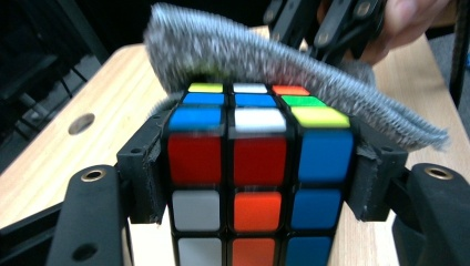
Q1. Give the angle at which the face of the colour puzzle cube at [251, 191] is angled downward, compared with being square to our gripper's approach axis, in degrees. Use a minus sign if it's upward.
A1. 4

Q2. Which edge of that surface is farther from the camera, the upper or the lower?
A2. Lower.

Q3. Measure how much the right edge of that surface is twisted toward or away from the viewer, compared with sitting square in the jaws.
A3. 0°.

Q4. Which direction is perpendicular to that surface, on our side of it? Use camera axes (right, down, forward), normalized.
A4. x=0.01, y=0.36, z=-0.93

